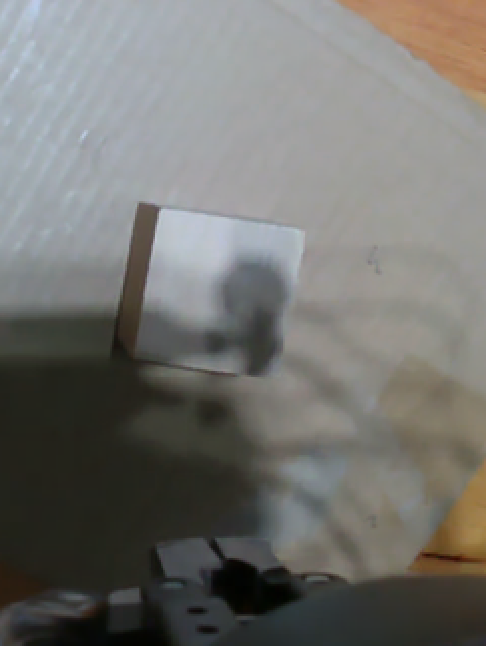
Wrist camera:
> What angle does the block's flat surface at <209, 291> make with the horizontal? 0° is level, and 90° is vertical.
2°.
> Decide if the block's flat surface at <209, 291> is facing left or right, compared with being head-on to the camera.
Right.
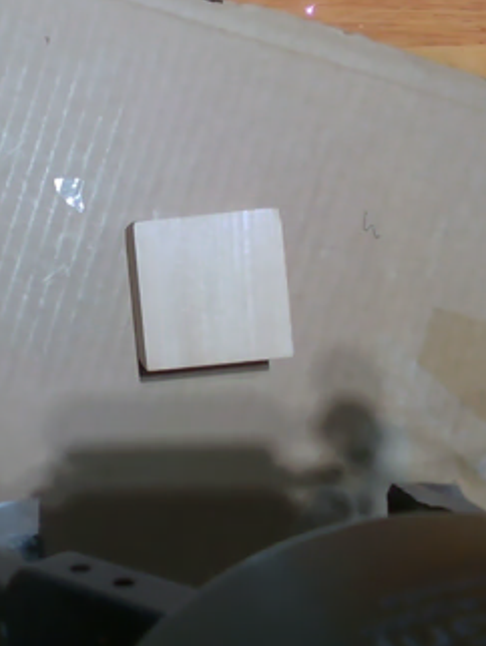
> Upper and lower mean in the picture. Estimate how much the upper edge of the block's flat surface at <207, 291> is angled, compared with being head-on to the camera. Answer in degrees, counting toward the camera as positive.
0
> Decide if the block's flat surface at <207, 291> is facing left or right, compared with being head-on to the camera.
Right.
